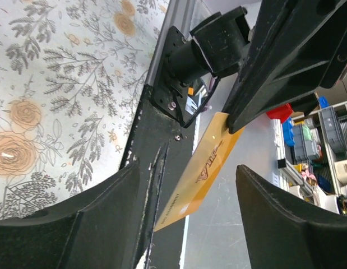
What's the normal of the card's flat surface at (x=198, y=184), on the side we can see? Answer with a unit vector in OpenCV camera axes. [0.56, 0.47, -0.68]
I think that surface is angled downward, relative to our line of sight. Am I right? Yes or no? yes
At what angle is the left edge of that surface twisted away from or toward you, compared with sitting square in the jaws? toward by 37°
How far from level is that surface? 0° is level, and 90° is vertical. 46°
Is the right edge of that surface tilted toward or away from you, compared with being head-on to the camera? away
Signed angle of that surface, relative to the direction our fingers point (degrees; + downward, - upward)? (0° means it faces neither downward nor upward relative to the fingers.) -13
